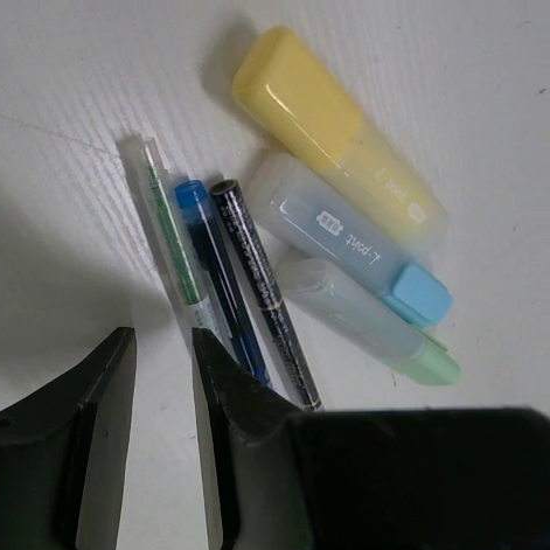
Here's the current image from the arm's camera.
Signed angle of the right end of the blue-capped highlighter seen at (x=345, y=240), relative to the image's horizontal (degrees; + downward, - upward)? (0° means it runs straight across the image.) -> 38
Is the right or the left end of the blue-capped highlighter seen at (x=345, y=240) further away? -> The right end
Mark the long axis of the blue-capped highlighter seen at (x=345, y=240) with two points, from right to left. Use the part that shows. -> (x=444, y=317) and (x=255, y=171)
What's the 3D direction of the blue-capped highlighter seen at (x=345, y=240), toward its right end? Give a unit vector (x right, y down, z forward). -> x=0.67, y=0.43, z=0.60
